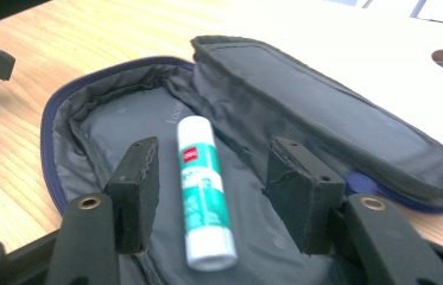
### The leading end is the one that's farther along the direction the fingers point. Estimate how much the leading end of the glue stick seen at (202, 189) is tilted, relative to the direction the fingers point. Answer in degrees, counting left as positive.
6

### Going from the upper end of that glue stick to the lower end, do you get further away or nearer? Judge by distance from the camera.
nearer

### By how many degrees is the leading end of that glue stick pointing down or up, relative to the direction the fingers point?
up by 32°

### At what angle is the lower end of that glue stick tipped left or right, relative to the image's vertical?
right by 8°

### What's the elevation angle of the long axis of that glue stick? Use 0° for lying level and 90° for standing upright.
1°

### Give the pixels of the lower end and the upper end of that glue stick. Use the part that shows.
(213, 271) and (191, 116)

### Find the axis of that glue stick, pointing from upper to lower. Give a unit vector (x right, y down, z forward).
[0.17, 0.76, -0.63]

